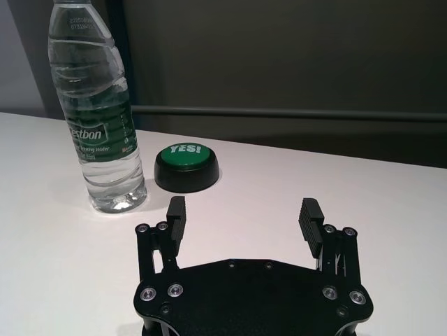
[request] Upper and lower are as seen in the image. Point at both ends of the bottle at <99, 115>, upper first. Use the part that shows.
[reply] <72, 0> and <122, 211>
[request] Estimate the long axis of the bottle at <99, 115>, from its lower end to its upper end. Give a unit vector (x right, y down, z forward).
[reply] x=-0.02, y=-0.88, z=-0.47
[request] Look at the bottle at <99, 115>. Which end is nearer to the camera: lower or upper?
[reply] the upper end
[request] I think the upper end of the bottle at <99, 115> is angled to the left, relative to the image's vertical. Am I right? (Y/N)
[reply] Y
